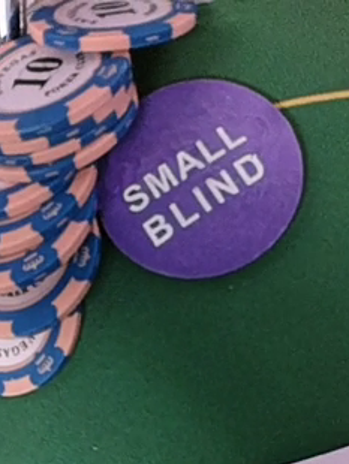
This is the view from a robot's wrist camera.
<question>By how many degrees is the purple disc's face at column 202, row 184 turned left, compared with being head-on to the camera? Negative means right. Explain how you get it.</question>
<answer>Normal (right, down, forward): (-0.19, -0.17, -0.97)
Result: 8</answer>
